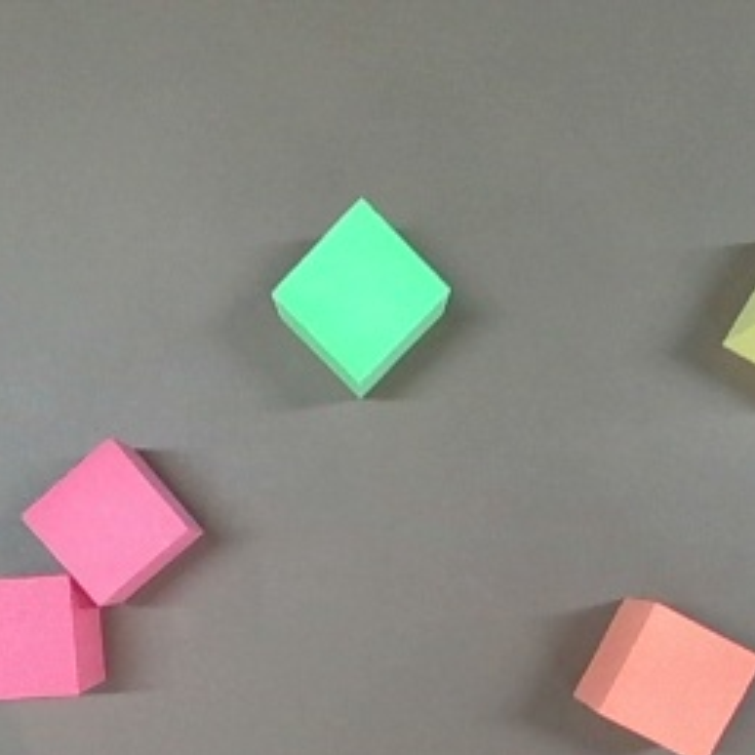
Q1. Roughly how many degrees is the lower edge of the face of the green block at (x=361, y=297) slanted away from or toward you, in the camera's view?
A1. Toward me by 12 deg

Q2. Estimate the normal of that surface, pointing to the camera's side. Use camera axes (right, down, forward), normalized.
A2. [0.02, -0.14, -0.99]

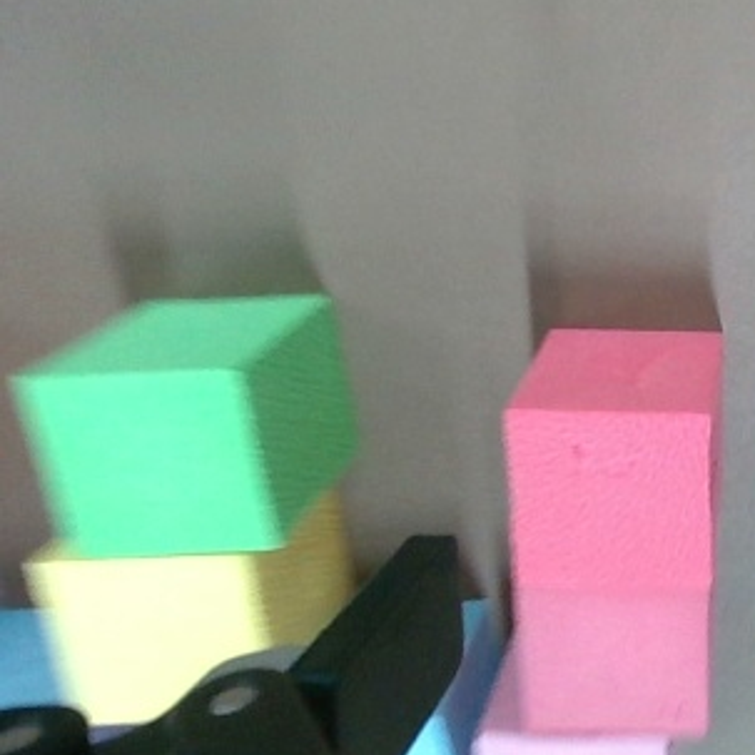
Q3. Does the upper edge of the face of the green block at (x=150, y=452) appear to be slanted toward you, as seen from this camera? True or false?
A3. True

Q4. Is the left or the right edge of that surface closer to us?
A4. The right edge

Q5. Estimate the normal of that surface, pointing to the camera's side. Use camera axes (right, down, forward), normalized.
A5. [-0.30, 0.41, -0.86]

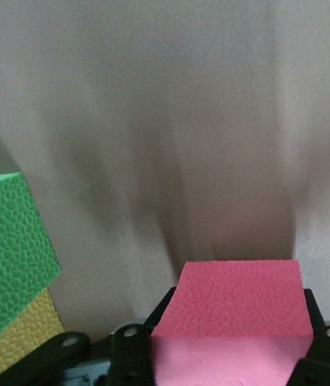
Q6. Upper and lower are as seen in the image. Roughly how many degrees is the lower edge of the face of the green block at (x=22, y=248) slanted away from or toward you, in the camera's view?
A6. Toward me by 6 deg

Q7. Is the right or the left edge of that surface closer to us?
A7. The left edge

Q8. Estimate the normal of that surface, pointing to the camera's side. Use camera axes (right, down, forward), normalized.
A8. [0.94, -0.12, -0.31]

